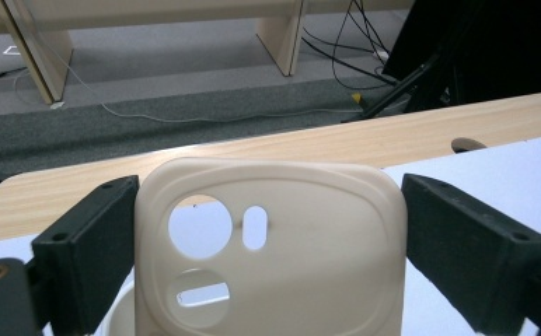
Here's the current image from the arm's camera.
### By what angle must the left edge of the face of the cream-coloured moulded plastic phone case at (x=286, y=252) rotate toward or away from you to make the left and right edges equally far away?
turn it 9° away from me

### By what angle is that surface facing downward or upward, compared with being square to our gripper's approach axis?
15° upward

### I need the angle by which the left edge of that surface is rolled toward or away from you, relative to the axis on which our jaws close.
1° toward me

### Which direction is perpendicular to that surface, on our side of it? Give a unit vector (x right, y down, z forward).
(0.11, 0.04, -0.99)

